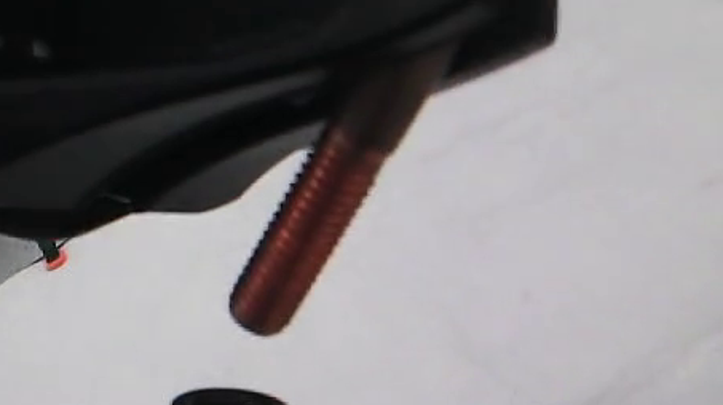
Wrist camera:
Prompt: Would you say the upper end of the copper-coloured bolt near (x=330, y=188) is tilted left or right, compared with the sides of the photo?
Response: Right.

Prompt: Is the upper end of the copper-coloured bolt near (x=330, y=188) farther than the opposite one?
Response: No.

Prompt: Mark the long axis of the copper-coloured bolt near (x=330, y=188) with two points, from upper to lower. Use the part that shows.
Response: (x=425, y=33) and (x=245, y=328)

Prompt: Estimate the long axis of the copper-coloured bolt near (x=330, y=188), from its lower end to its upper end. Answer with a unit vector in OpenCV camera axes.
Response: [0.52, -0.82, -0.24]

